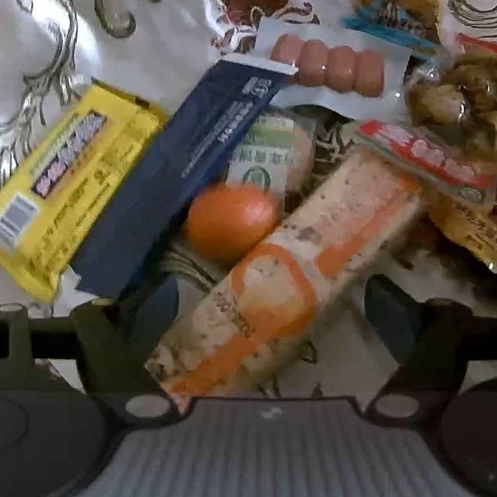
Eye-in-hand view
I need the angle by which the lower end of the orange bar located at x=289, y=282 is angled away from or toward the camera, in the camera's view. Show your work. Ends: lower x=172, y=397; upper x=400, y=159
Axis, upper to lower (right, down, forward): [-0.70, 0.71, -0.11]
Result: 8° toward the camera.
